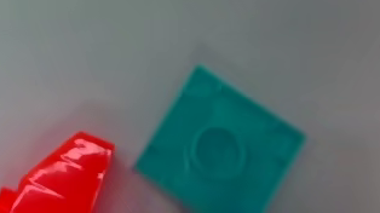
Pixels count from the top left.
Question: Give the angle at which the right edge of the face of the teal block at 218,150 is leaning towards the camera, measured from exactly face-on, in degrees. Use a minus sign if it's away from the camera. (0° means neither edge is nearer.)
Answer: -14

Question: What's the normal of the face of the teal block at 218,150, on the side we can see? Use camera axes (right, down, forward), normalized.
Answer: (0.21, -0.11, -0.97)

